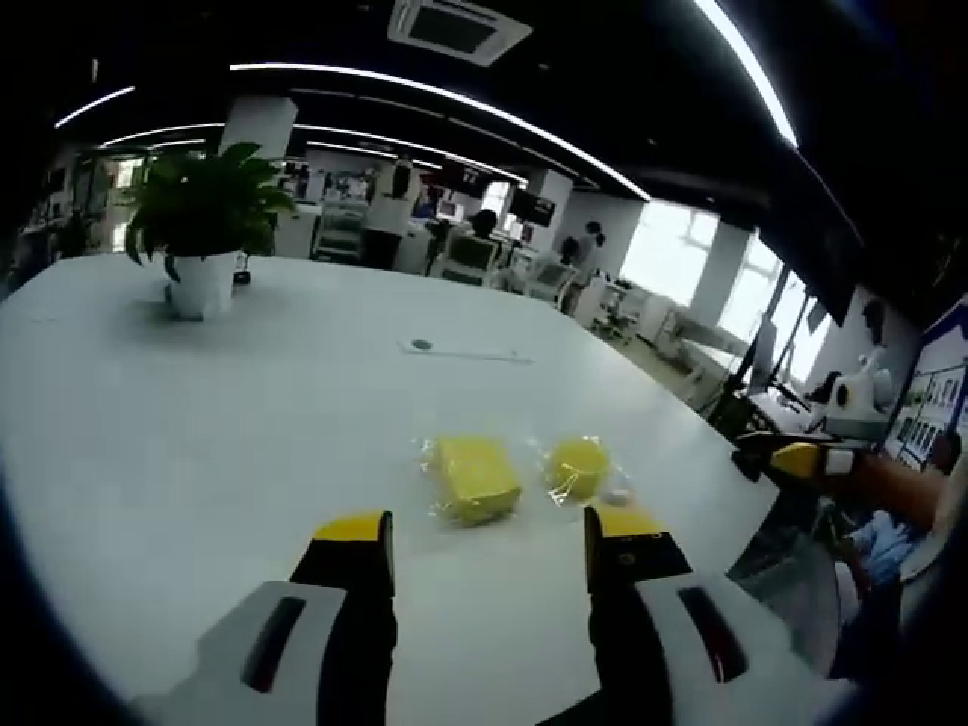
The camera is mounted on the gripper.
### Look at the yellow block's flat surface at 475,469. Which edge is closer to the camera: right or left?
left

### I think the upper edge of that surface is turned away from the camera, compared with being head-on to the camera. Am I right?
yes

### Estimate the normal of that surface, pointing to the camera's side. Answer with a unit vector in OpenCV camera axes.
(0.29, -0.84, -0.45)

